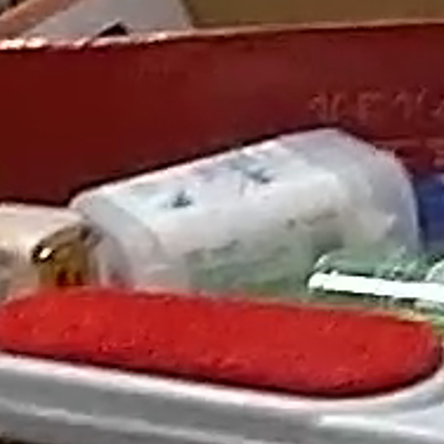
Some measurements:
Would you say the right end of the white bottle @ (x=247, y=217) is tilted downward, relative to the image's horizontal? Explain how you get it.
Ends: right (x=410, y=179); left (x=83, y=254)
Result: no

